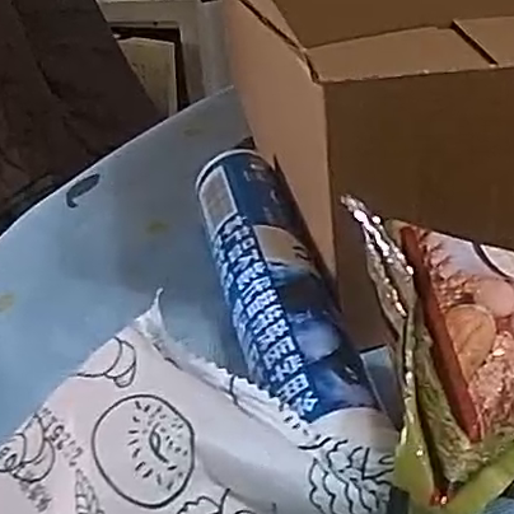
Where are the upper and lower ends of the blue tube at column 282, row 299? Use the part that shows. column 221, row 154 and column 349, row 444
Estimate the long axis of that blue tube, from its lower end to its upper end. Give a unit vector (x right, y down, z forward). (-0.24, -0.54, 0.81)
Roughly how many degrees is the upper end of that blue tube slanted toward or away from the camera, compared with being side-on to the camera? away from the camera by 53°
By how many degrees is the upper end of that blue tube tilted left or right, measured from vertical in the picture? left by 24°
